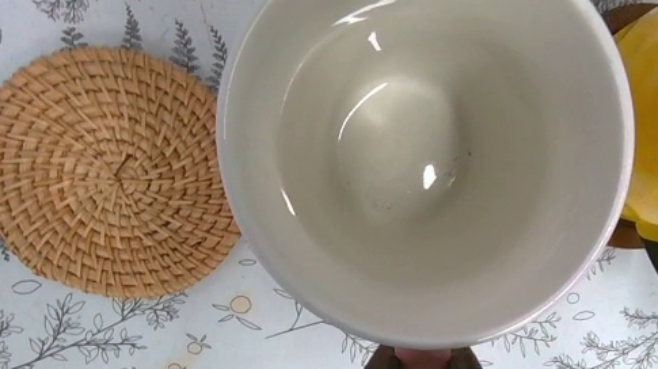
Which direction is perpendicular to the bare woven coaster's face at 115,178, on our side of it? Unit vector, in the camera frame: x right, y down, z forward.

[-0.02, -0.01, -1.00]

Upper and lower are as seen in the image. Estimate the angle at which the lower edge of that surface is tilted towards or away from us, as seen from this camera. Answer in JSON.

{"direction": "none", "degrees": 0}

